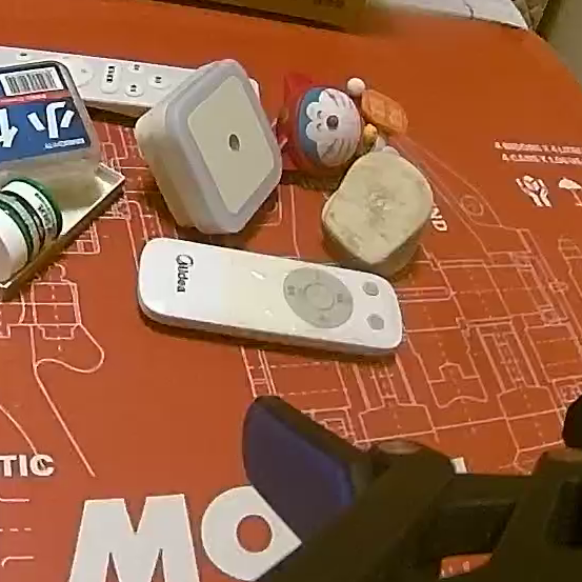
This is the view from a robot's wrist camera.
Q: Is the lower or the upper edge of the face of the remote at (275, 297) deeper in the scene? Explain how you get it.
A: Normal (right, down, forward): x=0.33, y=-0.56, z=-0.76
Result: the upper edge
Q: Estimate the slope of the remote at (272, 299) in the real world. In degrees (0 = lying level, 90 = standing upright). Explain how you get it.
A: Ends: right (406, 324); left (137, 274)
Axis, left to right (right, down, forward): x=0.94, y=0.18, z=0.27
Up: x=0.35, y=-0.60, z=-0.72
Result: 2 deg
